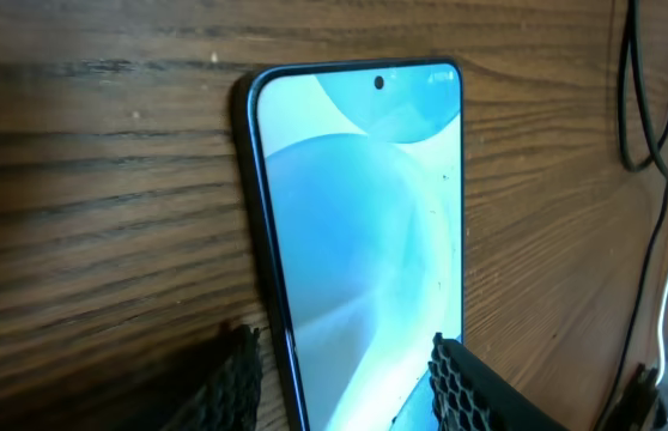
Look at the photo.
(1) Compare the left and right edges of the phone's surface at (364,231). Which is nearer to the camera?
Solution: Left
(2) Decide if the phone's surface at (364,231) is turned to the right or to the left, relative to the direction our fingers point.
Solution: Right
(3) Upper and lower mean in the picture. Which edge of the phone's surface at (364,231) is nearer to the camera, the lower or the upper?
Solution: Upper
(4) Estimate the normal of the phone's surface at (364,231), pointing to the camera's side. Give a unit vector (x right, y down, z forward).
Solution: (0.62, 0.15, -0.77)
